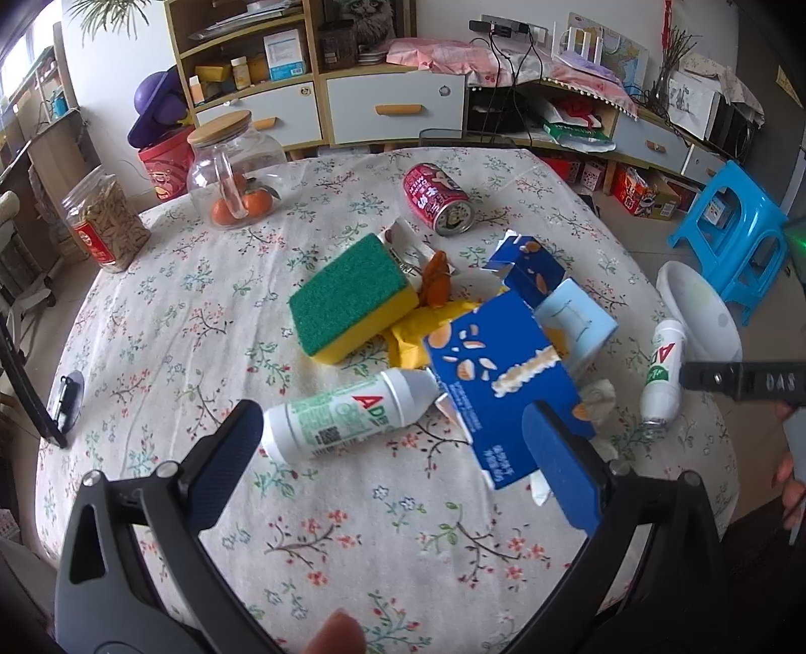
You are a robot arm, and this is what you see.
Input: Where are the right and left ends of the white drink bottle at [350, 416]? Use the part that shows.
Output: [438, 385] and [261, 442]
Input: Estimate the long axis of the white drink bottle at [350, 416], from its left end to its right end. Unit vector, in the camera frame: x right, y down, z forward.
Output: x=0.92, y=-0.29, z=0.27
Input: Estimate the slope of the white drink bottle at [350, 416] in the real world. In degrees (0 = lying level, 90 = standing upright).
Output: 3 deg.
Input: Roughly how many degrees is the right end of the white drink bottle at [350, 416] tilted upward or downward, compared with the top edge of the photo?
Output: 18 deg up.
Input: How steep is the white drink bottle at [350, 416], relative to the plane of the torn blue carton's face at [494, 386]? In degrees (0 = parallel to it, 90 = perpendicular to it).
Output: 26 deg.
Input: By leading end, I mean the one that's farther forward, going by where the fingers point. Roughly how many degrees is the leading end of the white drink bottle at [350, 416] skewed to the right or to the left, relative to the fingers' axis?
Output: 72 deg right.
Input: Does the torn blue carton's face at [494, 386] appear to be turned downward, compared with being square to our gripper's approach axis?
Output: Nope.
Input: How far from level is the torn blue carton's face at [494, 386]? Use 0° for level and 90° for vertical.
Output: 22 deg.
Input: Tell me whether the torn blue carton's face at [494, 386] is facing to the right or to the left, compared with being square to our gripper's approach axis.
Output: Left.
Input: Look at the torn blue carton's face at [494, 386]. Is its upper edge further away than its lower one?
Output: Yep.
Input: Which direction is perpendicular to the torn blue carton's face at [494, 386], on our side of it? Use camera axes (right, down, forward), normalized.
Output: x=-0.33, y=-0.36, z=-0.87
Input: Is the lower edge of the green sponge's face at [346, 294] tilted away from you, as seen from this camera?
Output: Nope.
